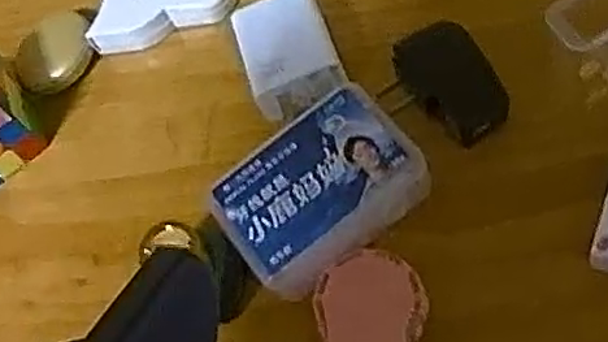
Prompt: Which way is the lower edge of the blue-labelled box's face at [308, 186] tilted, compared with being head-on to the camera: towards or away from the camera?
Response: towards

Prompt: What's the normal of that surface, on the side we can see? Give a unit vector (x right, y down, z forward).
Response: [-0.28, -0.42, -0.86]

